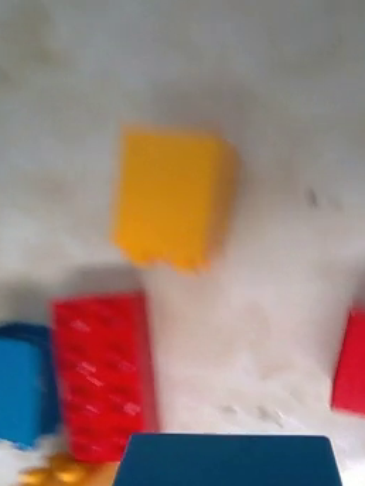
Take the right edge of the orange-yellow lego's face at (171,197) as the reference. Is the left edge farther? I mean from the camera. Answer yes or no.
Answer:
yes
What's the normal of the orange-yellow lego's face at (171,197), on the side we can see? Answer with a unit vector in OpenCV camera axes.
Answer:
x=-0.30, y=0.02, z=-0.96
